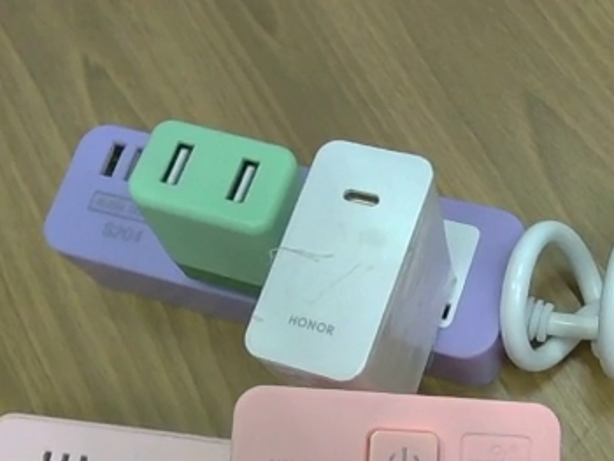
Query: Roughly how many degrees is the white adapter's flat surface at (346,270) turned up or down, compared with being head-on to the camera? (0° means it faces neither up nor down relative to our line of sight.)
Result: 24° up.
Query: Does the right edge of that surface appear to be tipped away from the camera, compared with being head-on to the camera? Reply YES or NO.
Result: NO
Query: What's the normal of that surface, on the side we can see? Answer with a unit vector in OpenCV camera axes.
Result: x=-0.22, y=-0.45, z=-0.87
